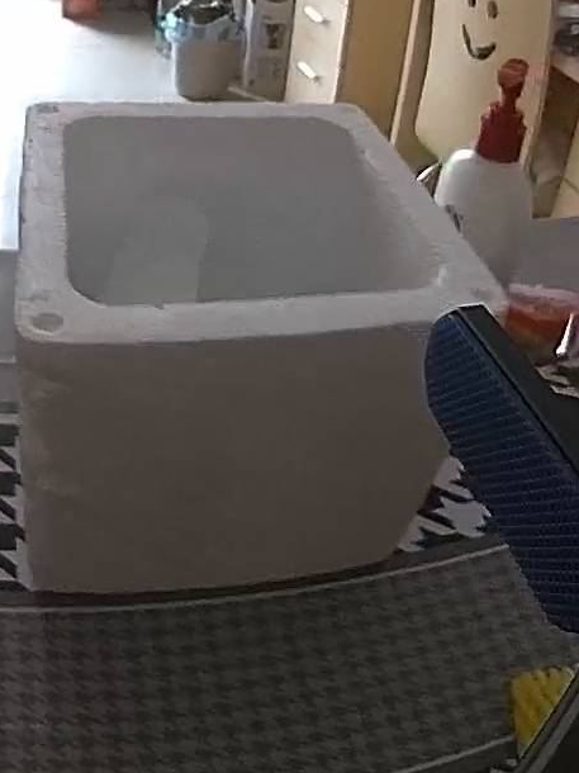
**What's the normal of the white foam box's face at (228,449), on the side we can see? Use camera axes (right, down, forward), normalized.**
[0.25, 0.71, -0.66]

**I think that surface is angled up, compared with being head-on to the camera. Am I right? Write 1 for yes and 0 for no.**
0

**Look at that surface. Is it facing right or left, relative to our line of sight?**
Right.

